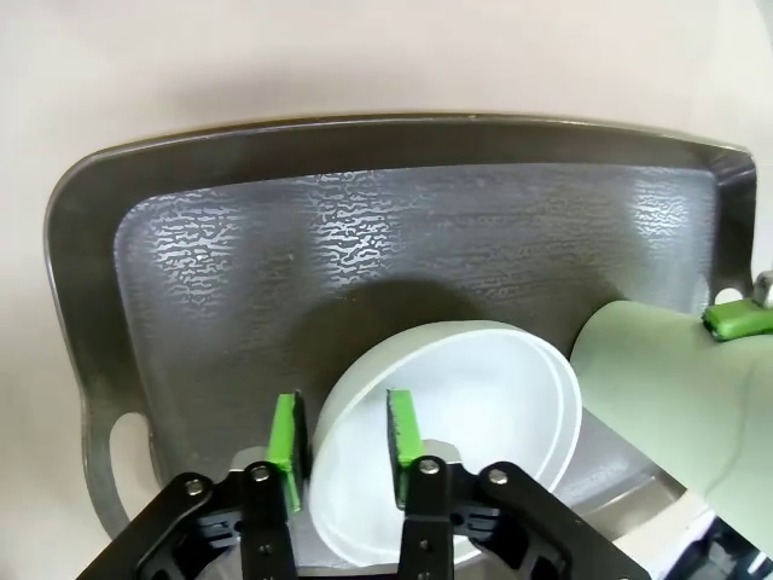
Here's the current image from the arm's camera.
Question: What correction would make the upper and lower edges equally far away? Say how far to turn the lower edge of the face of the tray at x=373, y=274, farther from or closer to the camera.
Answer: Turn it closer to the camera by 13°

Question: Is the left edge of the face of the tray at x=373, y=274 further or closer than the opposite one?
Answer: Closer

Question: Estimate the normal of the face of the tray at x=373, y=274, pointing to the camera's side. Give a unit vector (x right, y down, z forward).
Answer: [0.29, 0.25, -0.92]

